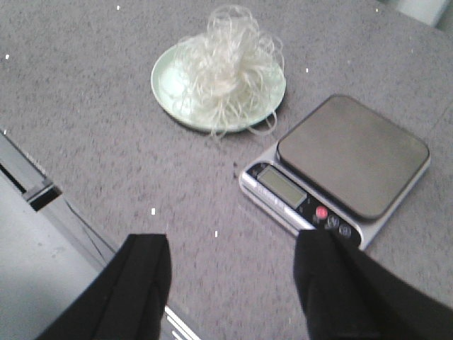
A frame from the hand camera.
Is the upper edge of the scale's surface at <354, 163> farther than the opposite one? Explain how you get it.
Normal (right, down, forward): (0.06, -0.54, -0.84)
Result: yes
